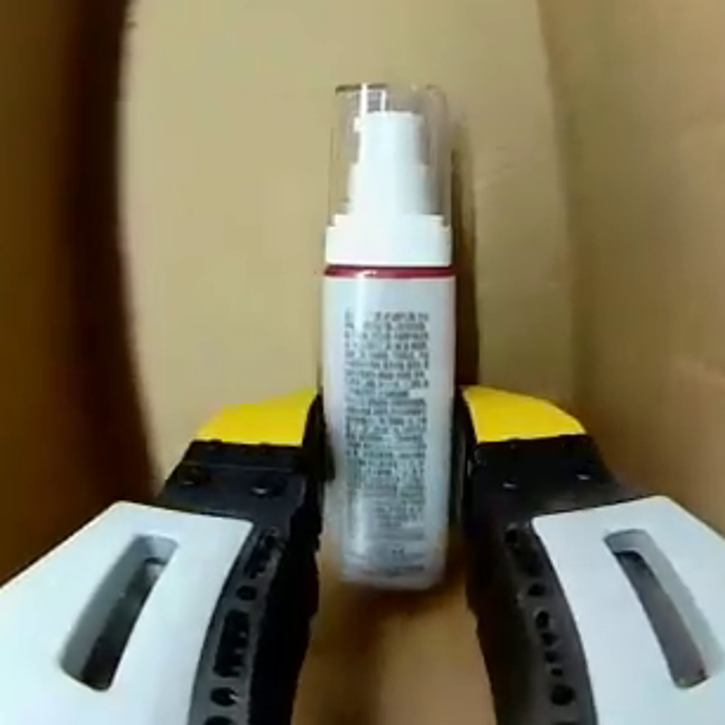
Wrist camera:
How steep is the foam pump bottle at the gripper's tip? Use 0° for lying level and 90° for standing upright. 14 degrees.
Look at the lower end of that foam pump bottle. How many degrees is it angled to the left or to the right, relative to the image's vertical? To the left by 1 degree.
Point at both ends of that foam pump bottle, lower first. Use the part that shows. [386, 589] and [390, 86]
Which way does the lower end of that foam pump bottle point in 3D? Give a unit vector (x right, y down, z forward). x=-0.02, y=1.00, z=0.03
